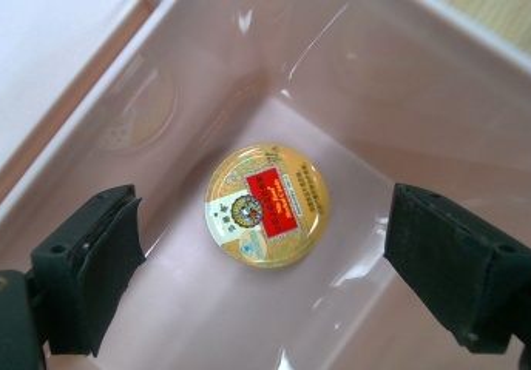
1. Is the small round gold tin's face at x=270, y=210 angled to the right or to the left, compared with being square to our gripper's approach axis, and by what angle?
Left by 1 degree.
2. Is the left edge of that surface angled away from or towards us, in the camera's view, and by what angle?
Towards by 7 degrees.
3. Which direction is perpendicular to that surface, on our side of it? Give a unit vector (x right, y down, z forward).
x=0.10, y=-0.06, z=-0.99
